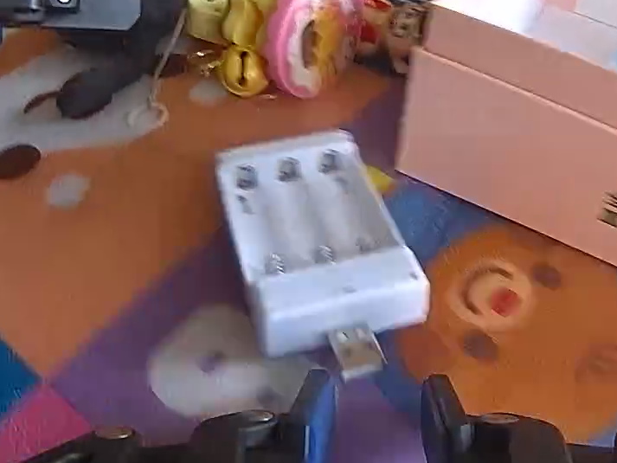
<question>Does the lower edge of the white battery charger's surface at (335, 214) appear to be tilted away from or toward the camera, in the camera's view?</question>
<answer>Toward the camera.</answer>
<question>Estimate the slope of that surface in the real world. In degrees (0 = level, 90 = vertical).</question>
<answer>7 degrees.</answer>
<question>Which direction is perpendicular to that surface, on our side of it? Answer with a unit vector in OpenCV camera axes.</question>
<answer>x=-0.05, y=-0.62, z=-0.78</answer>
